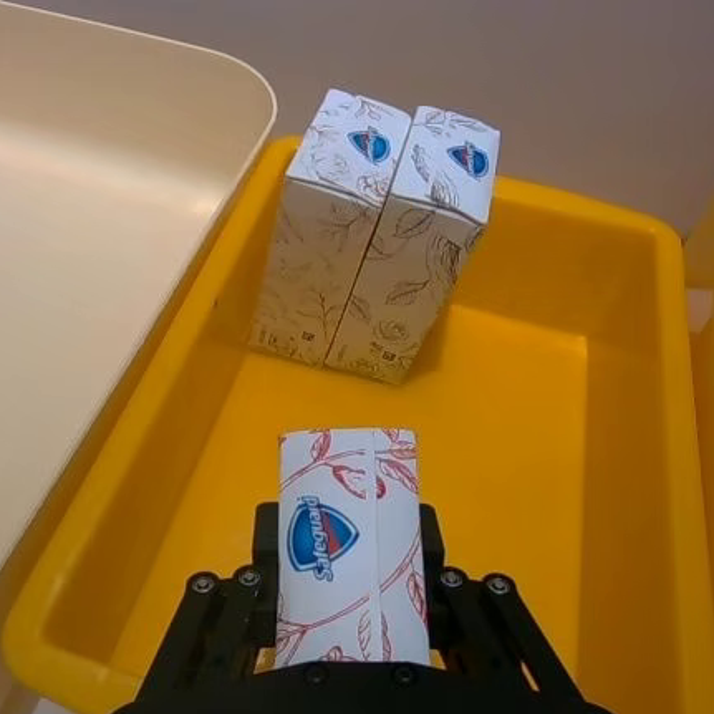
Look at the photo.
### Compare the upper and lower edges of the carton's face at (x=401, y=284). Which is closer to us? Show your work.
Normal (right, down, forward): [-0.19, 0.73, -0.65]
Result: upper

